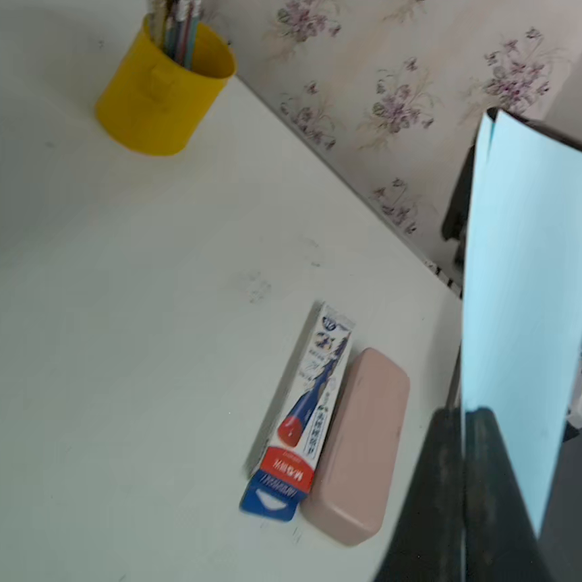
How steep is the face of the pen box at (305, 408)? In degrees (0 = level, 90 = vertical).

1 degree.

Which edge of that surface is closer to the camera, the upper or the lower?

The lower edge.

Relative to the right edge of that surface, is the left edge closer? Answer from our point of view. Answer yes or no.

Yes.

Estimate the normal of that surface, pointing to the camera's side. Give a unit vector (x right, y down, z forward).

(0.48, -0.53, -0.69)

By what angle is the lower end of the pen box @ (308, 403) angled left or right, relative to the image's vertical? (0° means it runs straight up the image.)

19 degrees left.

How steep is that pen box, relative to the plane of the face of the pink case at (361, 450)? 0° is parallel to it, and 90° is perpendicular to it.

0 degrees.

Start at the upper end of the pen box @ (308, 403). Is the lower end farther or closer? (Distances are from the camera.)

Closer.

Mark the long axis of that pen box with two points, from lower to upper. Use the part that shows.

(269, 517) and (340, 309)

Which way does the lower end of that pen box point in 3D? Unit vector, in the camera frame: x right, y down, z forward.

(-0.30, 0.65, -0.70)

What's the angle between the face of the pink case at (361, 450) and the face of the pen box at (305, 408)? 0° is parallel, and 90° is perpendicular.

1 degree.

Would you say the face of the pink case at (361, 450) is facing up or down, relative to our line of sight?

Up.

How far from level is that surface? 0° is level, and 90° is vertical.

2 degrees.

